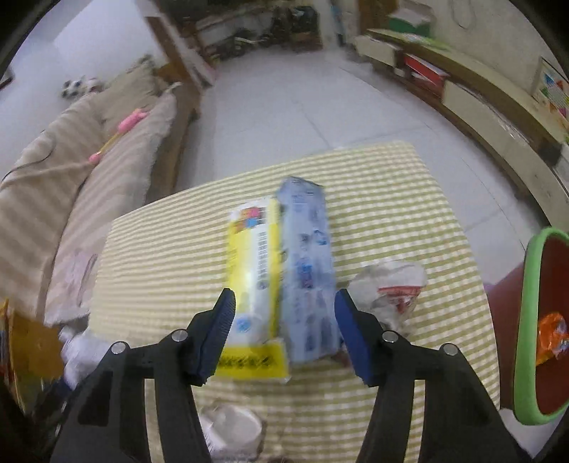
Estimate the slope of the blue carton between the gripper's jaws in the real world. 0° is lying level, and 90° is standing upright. 3 degrees
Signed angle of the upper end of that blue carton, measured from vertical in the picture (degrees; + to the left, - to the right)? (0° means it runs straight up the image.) 3
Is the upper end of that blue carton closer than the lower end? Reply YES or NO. NO
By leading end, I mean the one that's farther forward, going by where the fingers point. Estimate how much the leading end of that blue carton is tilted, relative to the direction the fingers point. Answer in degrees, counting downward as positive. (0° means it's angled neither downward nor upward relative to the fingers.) -44
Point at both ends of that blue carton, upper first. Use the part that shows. x=300, y=176 and x=311, y=362
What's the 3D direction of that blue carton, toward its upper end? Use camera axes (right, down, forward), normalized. x=-0.01, y=-0.83, z=0.56
